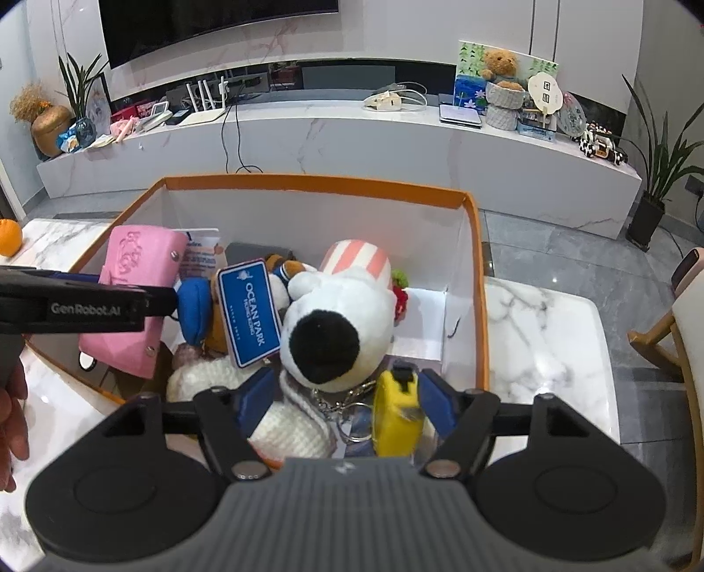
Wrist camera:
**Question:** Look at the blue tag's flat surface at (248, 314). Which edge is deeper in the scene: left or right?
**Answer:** right

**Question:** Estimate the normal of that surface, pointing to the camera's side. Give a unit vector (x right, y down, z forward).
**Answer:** x=0.72, y=-0.04, z=-0.69

